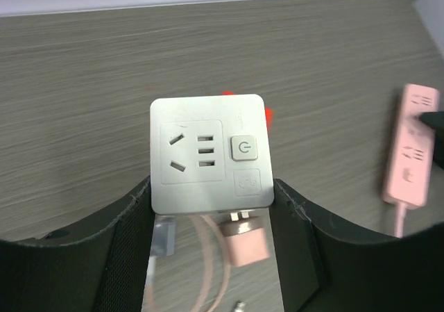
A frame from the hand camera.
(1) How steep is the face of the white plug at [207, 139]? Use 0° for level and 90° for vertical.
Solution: 14°
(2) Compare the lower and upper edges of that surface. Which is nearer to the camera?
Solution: The lower edge
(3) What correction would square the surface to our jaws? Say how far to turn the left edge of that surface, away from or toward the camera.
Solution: Turn it 2° away from the camera
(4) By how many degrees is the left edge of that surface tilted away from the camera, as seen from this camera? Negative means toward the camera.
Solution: 0
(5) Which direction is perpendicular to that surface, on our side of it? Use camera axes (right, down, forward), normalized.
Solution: [0.05, -0.23, -0.97]
